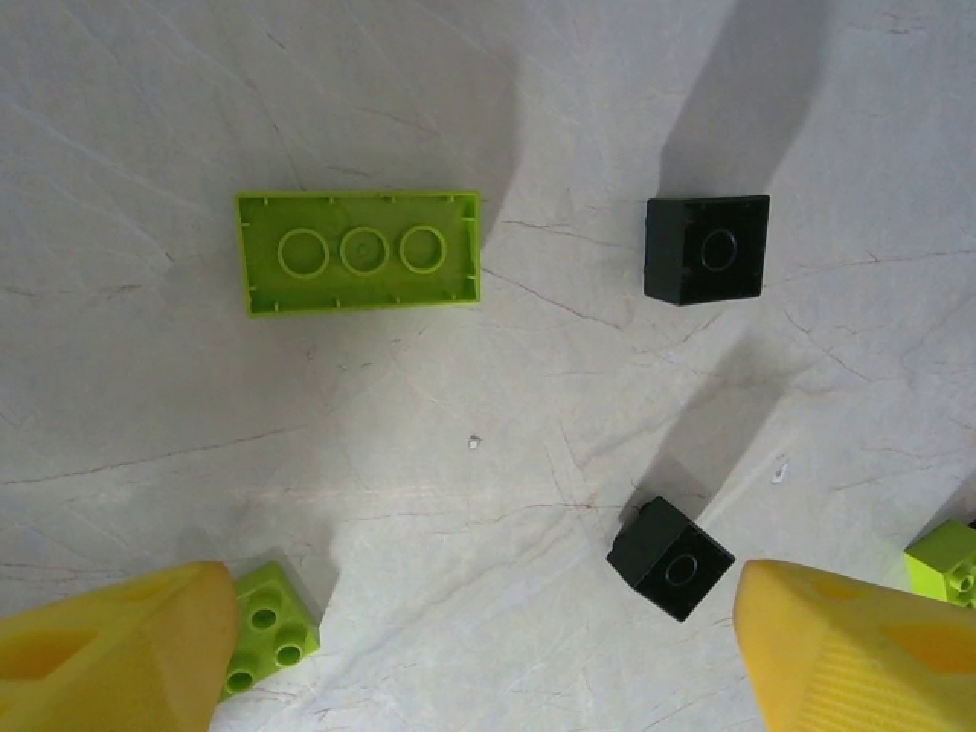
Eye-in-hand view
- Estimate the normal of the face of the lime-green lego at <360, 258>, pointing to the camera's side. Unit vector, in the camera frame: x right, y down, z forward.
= x=0.33, y=0.20, z=-0.92
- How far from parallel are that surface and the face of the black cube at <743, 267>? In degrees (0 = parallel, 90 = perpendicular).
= 5 deg.
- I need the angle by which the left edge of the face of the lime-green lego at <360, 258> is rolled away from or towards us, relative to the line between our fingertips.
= Towards us by 18 deg.
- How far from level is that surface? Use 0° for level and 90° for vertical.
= 4 deg.
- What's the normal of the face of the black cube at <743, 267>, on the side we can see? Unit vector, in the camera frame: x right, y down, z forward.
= x=0.30, y=0.27, z=-0.91
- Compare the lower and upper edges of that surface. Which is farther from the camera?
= The lower edge.
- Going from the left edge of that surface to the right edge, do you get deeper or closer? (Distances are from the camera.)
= Deeper.
